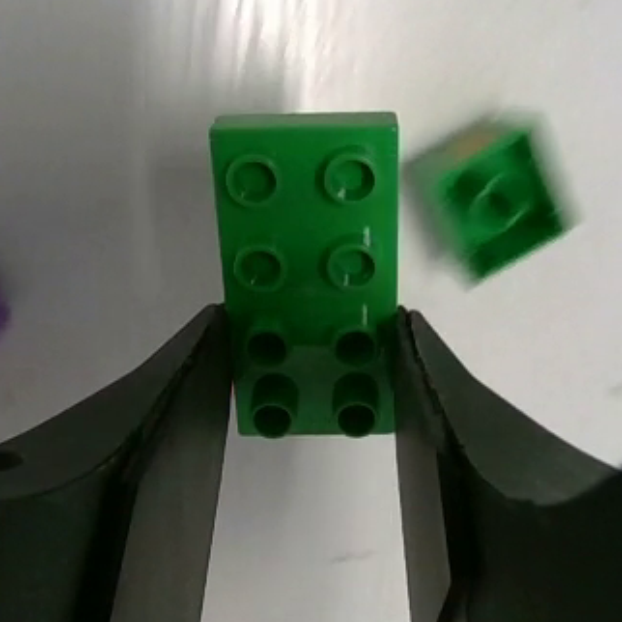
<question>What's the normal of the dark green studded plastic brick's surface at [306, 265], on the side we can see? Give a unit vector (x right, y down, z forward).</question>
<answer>[0.02, 0.46, -0.89]</answer>
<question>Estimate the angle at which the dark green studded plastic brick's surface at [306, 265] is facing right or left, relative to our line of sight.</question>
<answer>right by 1°</answer>
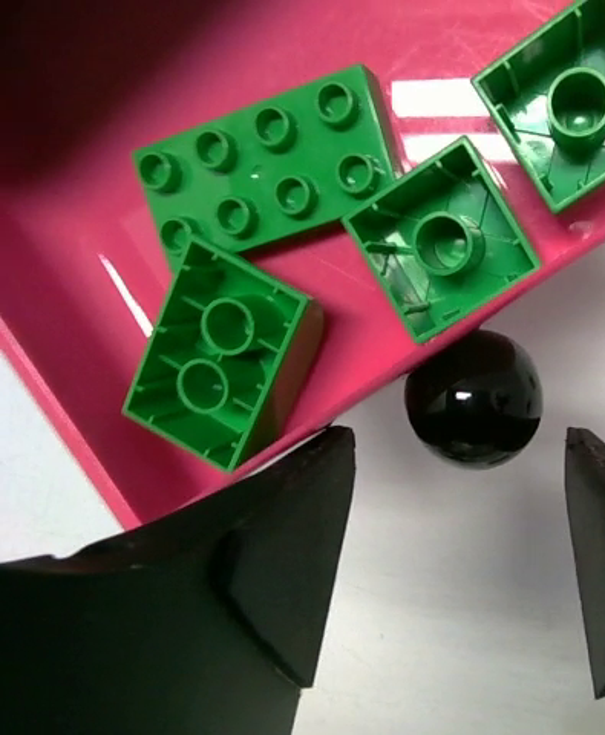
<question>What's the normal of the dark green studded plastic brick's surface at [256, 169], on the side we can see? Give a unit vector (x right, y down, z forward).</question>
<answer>[-0.44, 0.14, -0.89]</answer>
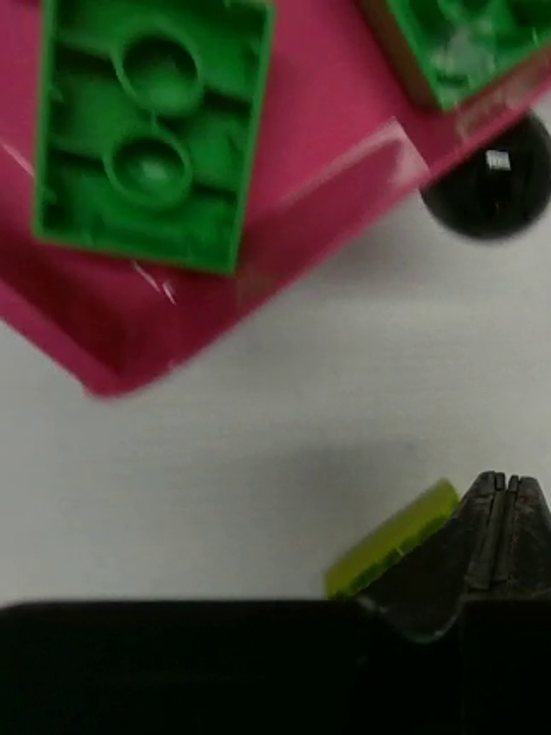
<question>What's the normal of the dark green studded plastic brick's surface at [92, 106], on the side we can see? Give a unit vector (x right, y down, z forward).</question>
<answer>[0.05, 0.25, -0.97]</answer>
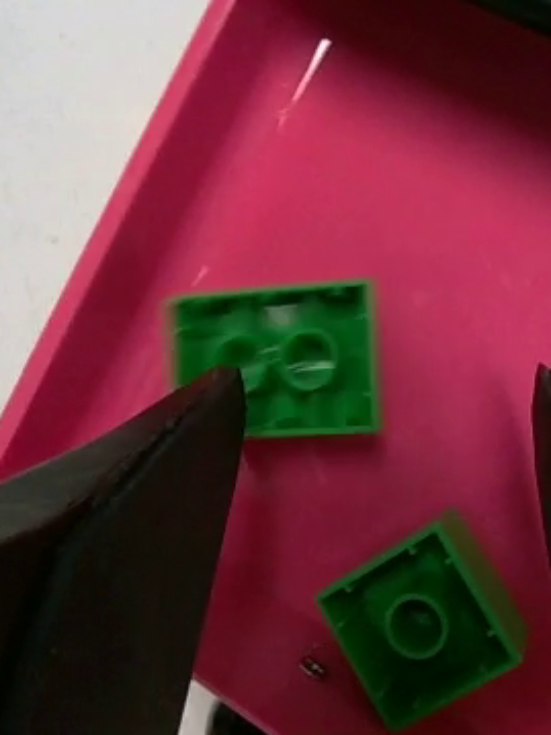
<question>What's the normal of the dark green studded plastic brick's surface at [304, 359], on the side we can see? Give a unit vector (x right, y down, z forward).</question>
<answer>[-0.33, -0.04, -0.94]</answer>
